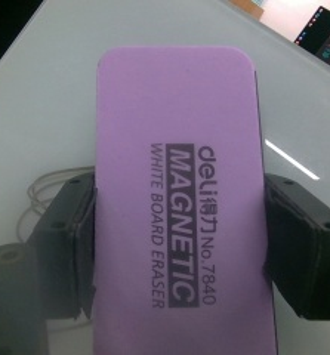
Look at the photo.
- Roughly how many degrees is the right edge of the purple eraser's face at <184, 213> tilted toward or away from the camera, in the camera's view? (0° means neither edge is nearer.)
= 5 deg away
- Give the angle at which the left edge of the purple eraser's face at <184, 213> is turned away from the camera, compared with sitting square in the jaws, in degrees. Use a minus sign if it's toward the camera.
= 1
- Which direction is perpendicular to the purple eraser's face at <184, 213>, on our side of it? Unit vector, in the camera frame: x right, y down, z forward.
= (0.03, -0.11, -0.99)
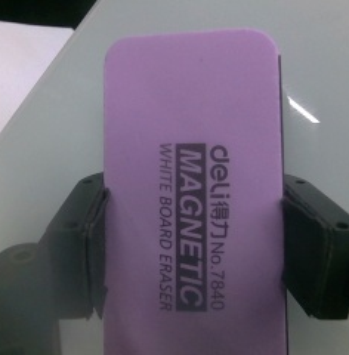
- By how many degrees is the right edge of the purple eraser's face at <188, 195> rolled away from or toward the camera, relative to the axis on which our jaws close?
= 7 deg toward
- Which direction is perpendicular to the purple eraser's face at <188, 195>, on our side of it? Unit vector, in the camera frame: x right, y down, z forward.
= (-0.07, -0.03, -1.00)
